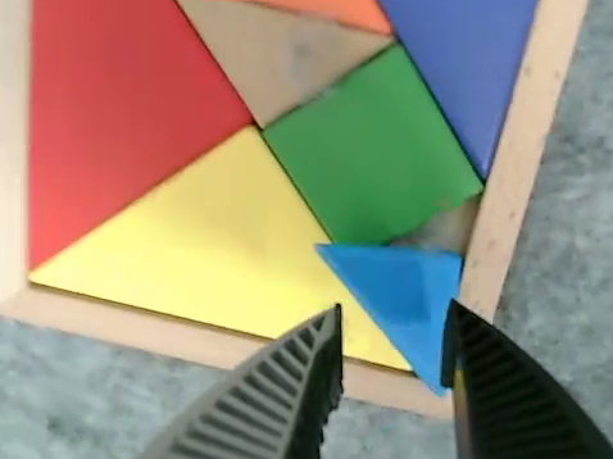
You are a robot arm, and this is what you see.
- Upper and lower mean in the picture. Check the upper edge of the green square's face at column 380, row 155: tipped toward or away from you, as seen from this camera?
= Toward
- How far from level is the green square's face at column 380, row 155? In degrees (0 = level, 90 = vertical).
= 3 deg
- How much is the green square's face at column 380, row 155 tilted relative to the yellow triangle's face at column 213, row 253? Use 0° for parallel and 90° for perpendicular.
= 3 deg
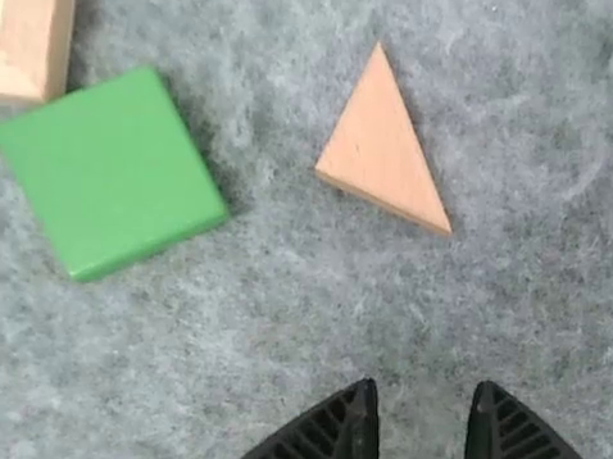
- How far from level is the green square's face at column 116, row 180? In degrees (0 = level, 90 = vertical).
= 4 deg
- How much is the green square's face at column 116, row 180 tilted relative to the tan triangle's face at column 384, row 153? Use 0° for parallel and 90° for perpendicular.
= 6 deg
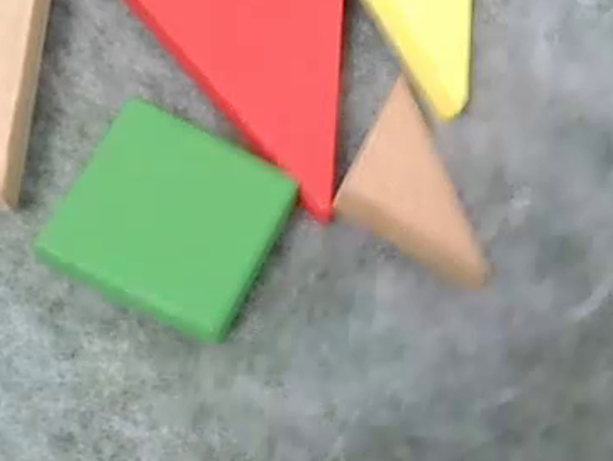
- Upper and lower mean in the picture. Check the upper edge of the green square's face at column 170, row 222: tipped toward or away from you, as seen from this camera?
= Away
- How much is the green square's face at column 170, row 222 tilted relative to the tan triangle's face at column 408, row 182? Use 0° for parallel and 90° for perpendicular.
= 11 deg
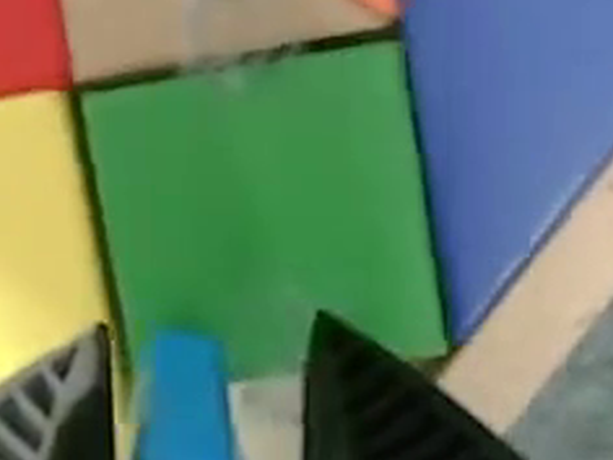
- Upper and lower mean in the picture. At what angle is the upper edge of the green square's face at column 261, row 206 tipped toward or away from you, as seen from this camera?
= 13 deg toward
